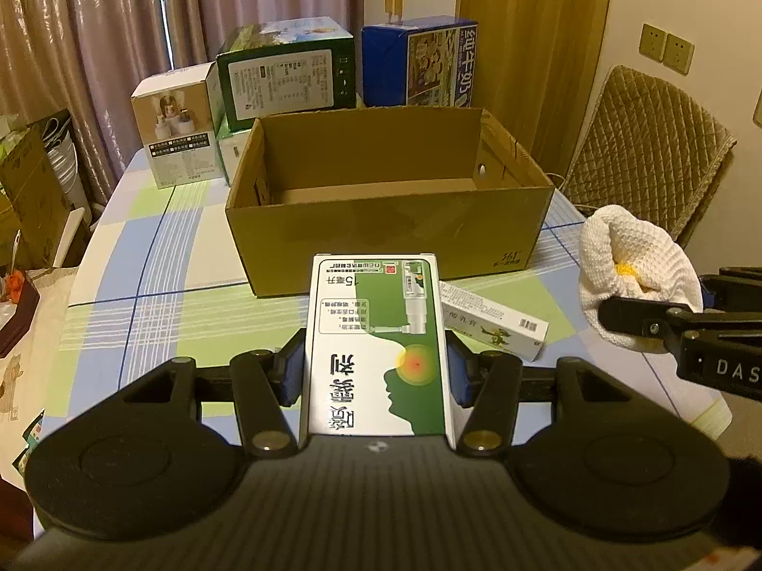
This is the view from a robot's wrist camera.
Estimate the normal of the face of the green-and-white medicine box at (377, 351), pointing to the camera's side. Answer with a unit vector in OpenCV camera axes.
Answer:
(0.02, -0.53, -0.85)
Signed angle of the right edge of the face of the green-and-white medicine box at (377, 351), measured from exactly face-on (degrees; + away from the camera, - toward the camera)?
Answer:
0
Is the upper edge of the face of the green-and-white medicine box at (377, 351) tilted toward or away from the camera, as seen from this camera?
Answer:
away
